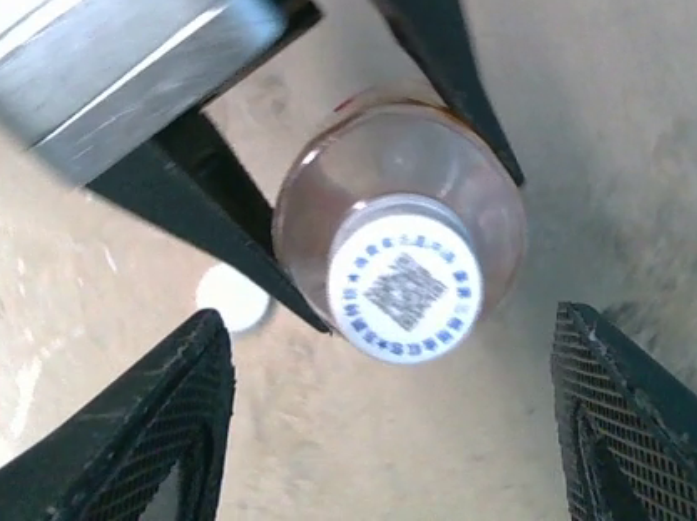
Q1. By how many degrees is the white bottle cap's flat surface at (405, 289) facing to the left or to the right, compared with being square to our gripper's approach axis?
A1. 0°

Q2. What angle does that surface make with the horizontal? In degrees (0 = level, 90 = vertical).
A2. 34°

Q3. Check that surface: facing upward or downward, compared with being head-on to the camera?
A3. Down

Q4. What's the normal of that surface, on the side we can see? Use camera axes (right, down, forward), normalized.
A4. x=-0.07, y=0.29, z=-0.96

